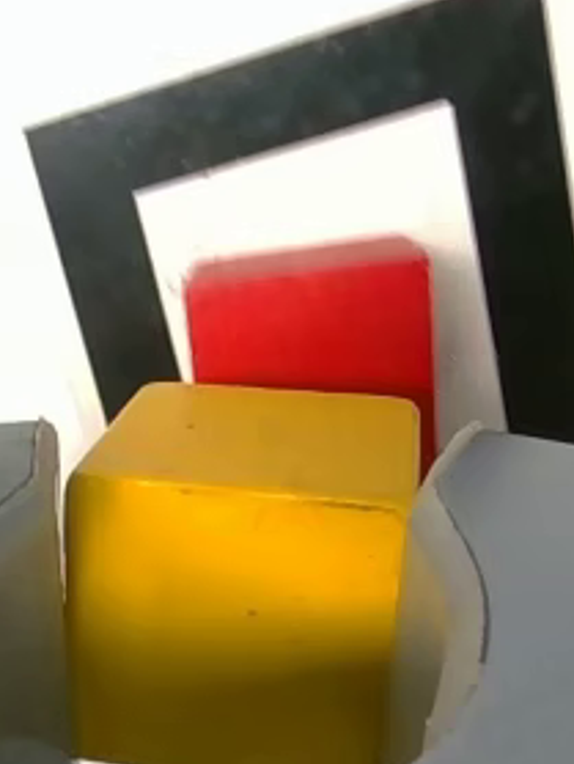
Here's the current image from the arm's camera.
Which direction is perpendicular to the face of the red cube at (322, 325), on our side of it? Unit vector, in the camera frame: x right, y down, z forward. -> [0.05, 0.14, -0.99]
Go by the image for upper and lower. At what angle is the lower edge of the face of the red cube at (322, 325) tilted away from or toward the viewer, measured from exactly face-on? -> away from the viewer by 5°
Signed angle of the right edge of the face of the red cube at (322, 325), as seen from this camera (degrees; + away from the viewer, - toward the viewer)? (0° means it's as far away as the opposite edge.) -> 5
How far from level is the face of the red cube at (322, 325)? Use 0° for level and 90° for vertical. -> 5°
